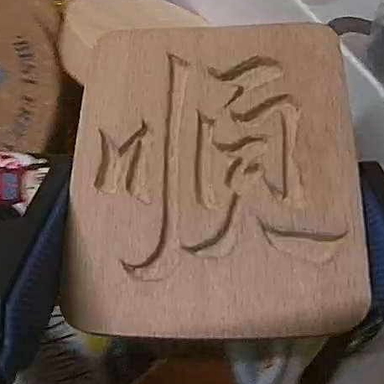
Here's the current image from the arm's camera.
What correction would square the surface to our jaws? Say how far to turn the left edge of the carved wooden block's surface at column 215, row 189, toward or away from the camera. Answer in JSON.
{"turn": "toward", "degrees": 3}

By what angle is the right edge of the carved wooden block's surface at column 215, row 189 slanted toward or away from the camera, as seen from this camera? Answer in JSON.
{"direction": "toward", "degrees": 2}

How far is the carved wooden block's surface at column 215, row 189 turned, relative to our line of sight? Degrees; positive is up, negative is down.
20

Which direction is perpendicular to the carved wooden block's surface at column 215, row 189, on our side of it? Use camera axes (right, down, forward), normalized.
[-0.08, -0.34, -0.94]

